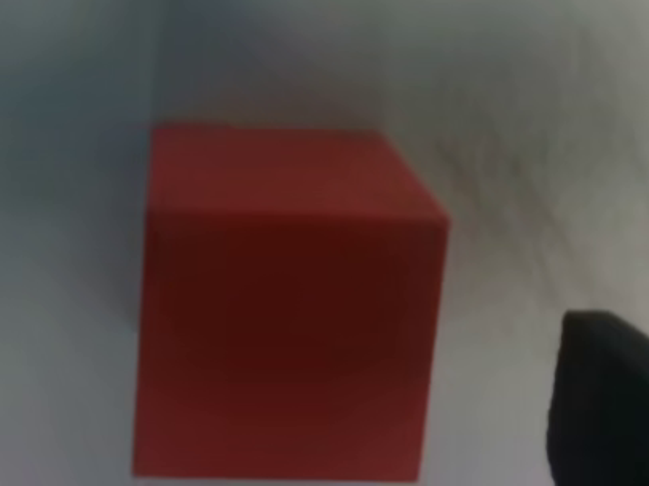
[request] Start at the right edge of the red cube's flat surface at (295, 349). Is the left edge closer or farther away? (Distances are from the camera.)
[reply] closer
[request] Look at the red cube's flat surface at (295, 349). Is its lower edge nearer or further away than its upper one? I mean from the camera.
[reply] further away
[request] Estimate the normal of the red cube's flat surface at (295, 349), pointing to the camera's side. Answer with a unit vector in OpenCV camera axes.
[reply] x=0.16, y=0.35, z=-0.92
